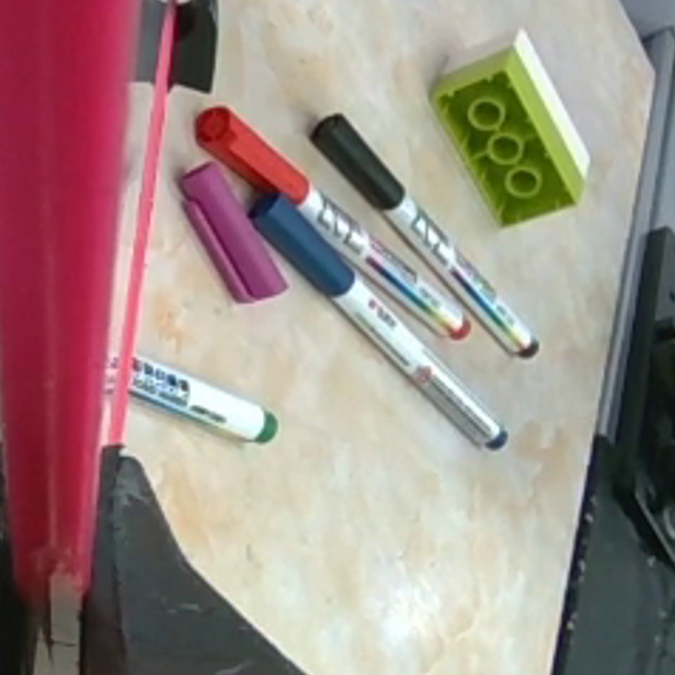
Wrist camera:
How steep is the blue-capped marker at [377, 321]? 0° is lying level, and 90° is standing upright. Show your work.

Ends: right [502, 447]; left [257, 202]
Axis, left to right (right, down, forward): [0.53, 0.51, 0.68]
Up: [0.84, -0.25, -0.48]
Result: 1 degree

